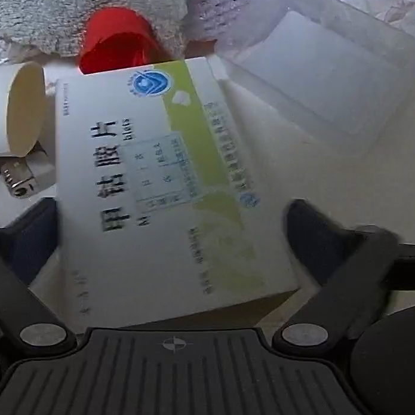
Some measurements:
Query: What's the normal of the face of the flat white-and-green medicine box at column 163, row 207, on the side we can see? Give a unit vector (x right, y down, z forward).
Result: x=0.03, y=-0.58, z=-0.81
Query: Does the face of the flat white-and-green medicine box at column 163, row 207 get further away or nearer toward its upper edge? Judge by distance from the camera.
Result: further away
